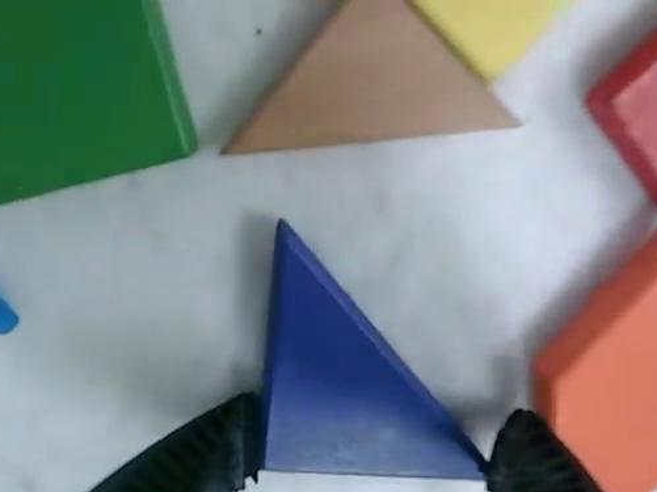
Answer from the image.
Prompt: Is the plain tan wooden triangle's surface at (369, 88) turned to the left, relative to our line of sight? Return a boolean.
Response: false

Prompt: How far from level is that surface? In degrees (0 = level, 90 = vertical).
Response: 2°

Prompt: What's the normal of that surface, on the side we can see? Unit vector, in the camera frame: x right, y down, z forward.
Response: x=0.17, y=0.27, z=-0.95

